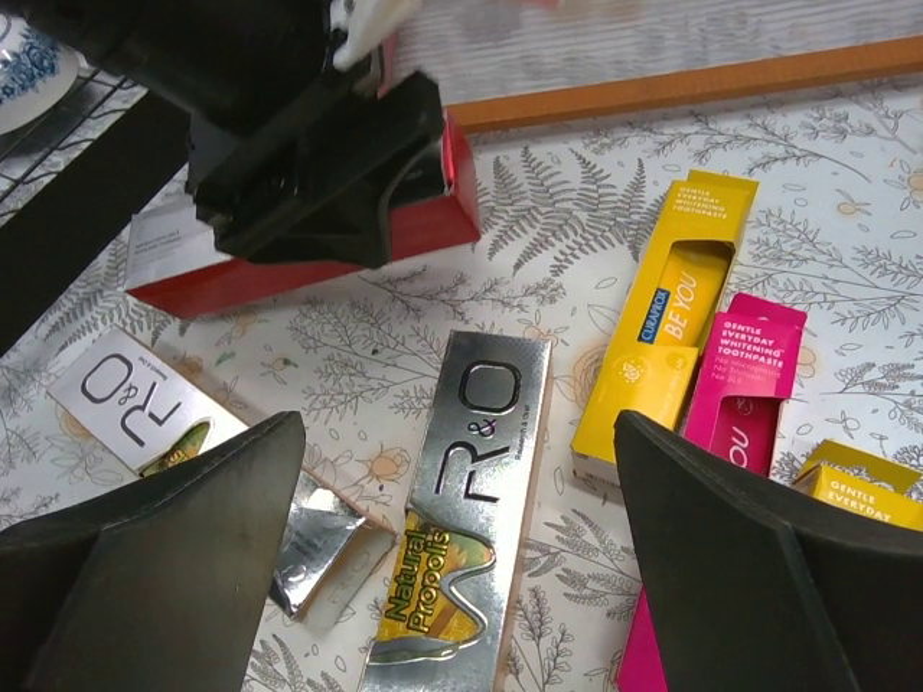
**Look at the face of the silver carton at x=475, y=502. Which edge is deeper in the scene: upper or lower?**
upper

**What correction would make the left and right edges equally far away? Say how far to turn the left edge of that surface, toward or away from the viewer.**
turn it toward the viewer by 8°

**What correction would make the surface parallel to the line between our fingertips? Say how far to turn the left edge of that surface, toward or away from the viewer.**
turn it toward the viewer by 9°

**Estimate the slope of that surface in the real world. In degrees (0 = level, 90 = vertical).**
1°

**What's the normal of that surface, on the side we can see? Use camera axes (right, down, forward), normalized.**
(-0.16, -0.47, -0.87)

